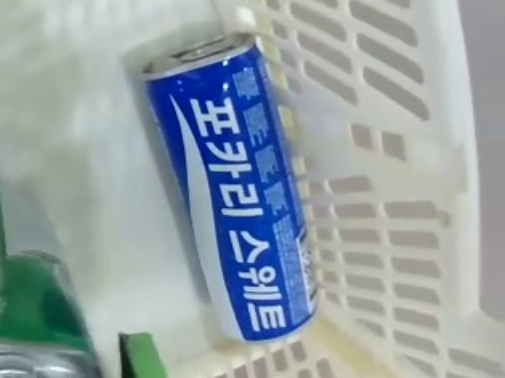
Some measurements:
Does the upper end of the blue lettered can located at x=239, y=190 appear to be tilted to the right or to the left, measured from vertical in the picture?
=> Left.
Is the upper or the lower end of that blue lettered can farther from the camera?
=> Lower.
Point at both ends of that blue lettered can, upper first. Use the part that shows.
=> x=196, y=45 and x=271, y=339
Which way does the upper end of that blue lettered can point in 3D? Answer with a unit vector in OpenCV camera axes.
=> [-0.23, -0.92, -0.33]
